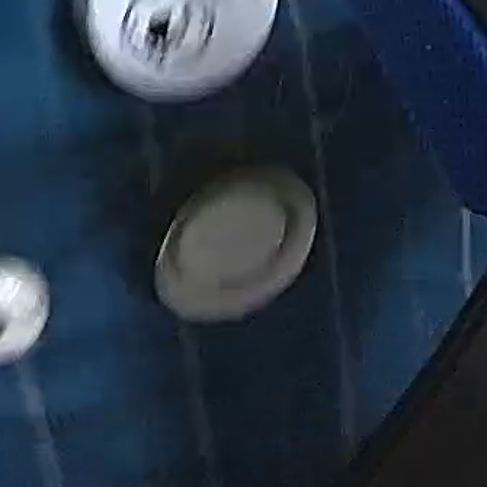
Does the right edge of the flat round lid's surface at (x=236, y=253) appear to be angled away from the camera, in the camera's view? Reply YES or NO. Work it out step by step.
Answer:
Normal (right, down, forward): (0.47, 0.29, -0.84)
Result: YES
